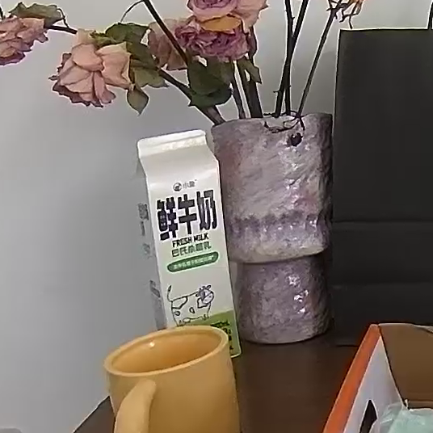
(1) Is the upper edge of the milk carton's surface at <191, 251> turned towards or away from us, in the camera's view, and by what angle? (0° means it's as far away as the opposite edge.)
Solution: towards us by 6 degrees
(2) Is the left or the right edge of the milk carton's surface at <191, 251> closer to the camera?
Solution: the left edge
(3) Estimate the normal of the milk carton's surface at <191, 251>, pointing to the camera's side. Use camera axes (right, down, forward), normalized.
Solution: [0.28, 0.06, -0.96]
